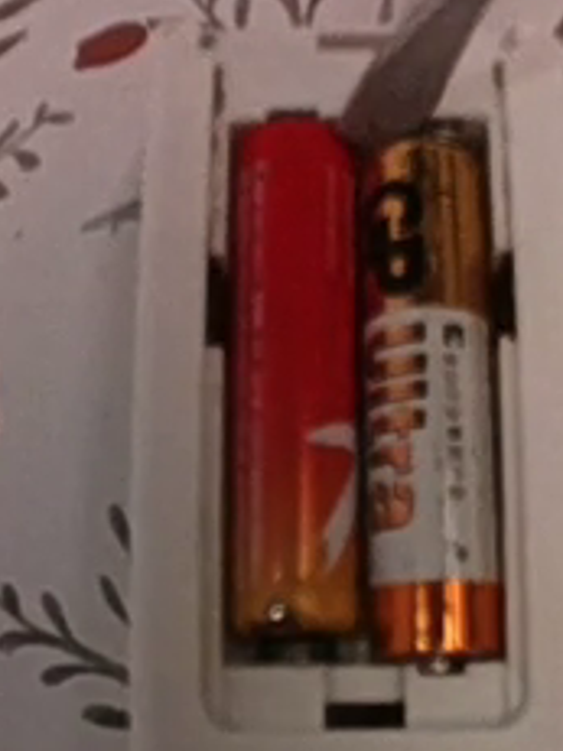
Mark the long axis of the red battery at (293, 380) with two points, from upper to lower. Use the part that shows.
(299, 118) and (290, 642)
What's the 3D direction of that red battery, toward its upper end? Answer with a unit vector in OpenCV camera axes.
x=0.01, y=-0.95, z=0.30
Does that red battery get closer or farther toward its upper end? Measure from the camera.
farther
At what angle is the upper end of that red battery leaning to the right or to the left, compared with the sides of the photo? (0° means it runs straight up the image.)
1° to the right
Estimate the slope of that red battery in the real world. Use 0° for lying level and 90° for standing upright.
1°
